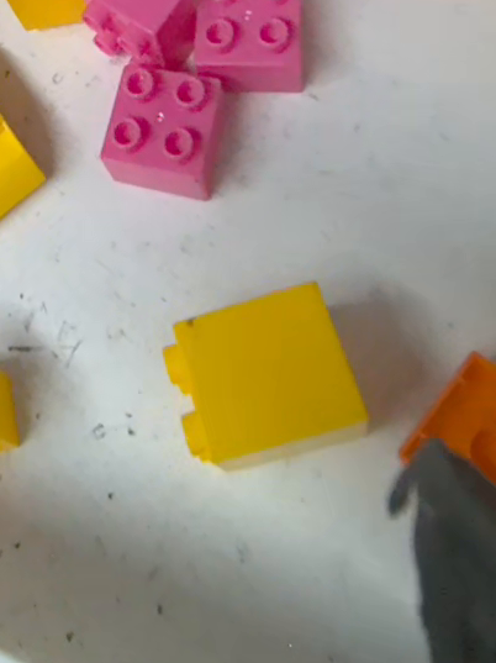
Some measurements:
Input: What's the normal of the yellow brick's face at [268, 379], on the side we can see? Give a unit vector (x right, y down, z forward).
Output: [-0.08, -0.18, -0.98]
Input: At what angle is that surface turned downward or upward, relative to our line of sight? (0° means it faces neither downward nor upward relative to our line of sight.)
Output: 8 deg upward
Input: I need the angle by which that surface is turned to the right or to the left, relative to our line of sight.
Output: 4 deg to the left
